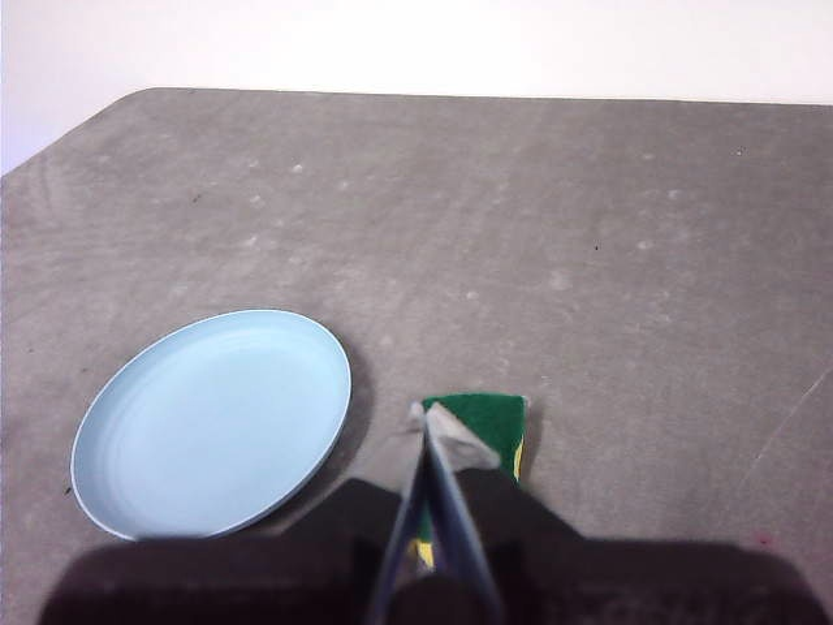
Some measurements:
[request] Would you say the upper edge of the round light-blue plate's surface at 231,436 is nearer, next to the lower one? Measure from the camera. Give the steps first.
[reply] Normal (right, down, forward): [-0.14, -0.70, -0.70]
Result: Nope
